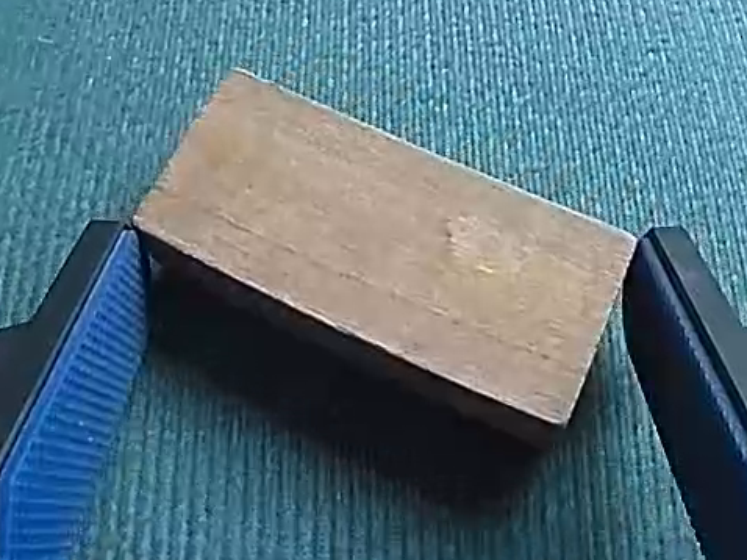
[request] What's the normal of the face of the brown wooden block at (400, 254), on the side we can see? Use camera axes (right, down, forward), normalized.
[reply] (0.01, -0.39, -0.92)
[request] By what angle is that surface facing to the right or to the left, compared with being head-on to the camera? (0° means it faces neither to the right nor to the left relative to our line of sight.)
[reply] right by 2 degrees
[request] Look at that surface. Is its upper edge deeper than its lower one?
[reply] yep
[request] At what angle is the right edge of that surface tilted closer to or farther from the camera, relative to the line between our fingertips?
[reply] 0 degrees
